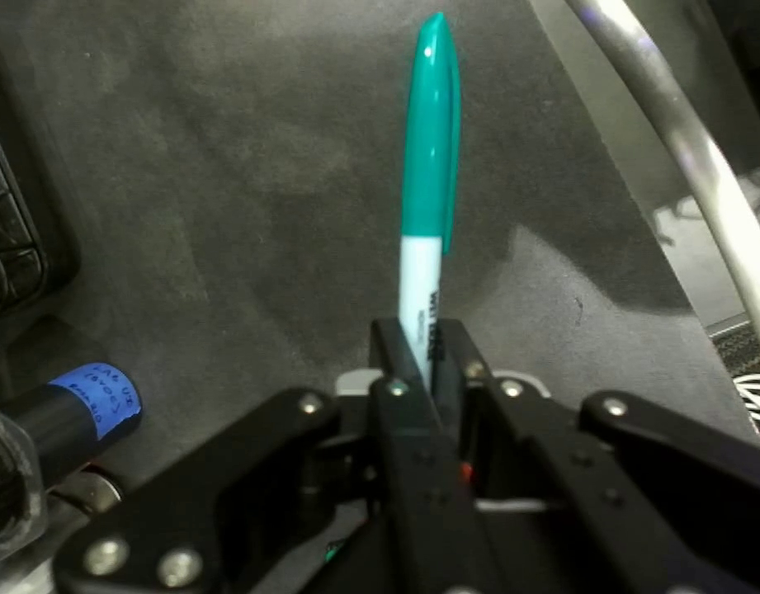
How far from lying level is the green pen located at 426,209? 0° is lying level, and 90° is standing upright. 9 degrees.
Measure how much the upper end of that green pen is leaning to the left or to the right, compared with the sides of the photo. 4 degrees right.
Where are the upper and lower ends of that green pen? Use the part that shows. 441,13 and 413,388
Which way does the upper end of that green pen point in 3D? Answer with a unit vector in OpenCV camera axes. x=0.07, y=-1.00, z=-0.05
